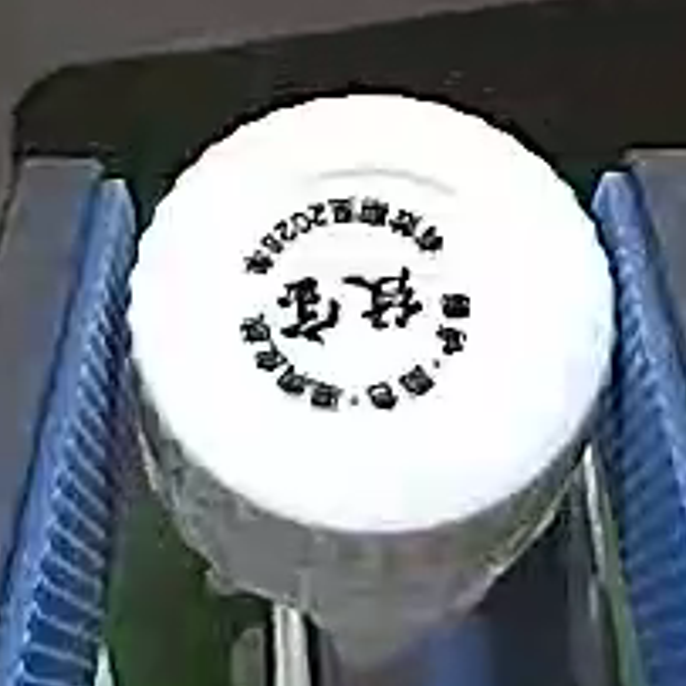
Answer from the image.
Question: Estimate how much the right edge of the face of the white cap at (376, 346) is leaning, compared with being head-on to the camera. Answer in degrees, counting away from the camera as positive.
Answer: 4

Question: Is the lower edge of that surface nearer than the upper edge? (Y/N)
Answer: Y

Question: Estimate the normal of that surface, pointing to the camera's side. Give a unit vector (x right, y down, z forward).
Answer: [0.05, -0.38, -0.92]

